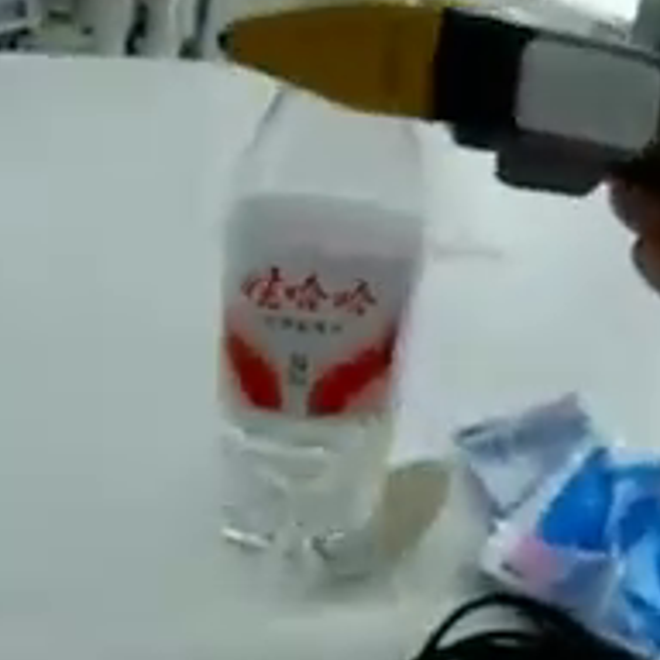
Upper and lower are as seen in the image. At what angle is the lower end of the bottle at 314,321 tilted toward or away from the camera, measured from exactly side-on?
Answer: 26 deg away from the camera
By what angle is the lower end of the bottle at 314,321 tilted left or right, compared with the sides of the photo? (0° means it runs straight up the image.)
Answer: 5 deg left
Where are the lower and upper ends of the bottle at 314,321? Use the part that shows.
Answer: 295,549 and 336,94
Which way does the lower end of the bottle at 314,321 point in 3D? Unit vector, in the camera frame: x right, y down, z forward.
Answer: (-0.09, 0.91, 0.41)
